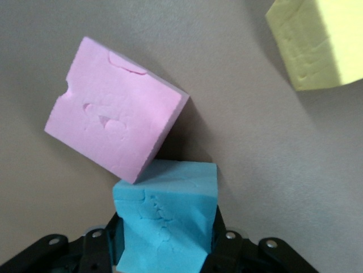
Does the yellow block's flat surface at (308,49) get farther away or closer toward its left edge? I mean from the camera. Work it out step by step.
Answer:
Normal (right, down, forward): [-0.91, 0.39, 0.17]
Result: farther away
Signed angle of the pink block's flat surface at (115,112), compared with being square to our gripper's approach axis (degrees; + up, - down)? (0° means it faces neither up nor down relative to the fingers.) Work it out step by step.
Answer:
Normal (right, down, forward): [-0.12, 0.16, -0.98]
Fingers: [0.01, -0.08, 1.00]
Result: -5
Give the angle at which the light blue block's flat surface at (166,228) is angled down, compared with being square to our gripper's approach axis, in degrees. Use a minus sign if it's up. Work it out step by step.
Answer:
Normal (right, down, forward): [-0.12, 0.17, -0.98]
Fingers: [0.01, -0.08, 1.00]
Result: 5
